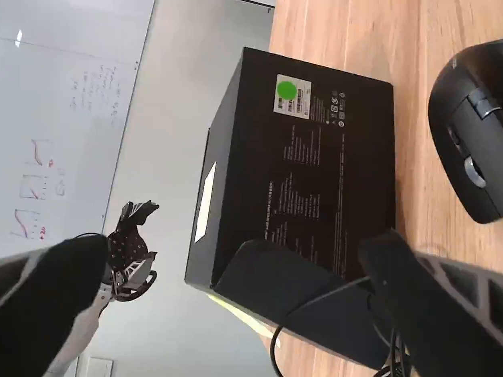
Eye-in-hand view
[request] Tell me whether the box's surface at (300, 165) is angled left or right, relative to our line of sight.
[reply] right
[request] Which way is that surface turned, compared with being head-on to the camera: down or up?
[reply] up
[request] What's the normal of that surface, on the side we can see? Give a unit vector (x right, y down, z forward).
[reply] (0.26, -0.21, -0.94)
